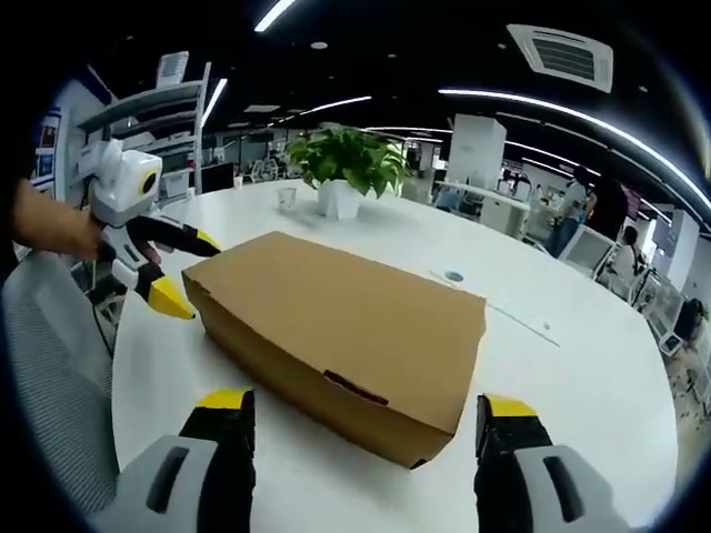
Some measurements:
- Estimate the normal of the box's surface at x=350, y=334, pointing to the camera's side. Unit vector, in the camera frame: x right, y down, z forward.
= [0.06, -0.89, -0.46]
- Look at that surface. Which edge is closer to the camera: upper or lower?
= lower
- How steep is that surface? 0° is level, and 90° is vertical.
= 0 degrees
